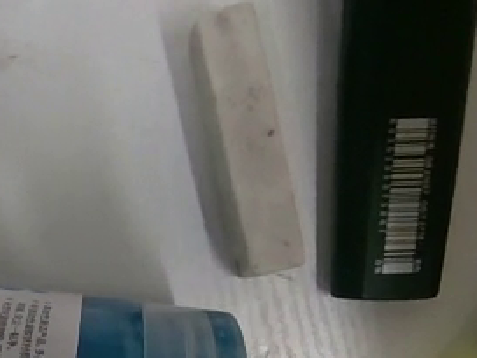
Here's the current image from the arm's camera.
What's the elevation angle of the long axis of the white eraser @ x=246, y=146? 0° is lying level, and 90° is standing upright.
2 degrees
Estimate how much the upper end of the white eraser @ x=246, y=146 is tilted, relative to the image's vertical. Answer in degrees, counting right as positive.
-11
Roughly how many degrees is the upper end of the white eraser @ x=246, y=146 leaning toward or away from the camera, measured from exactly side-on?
5 degrees away from the camera
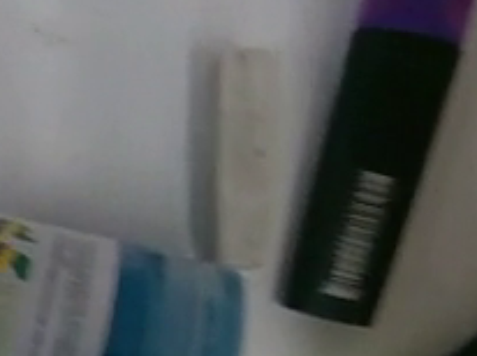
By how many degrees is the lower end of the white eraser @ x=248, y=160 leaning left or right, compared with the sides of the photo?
2 degrees left
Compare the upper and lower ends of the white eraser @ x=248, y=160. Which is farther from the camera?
the upper end
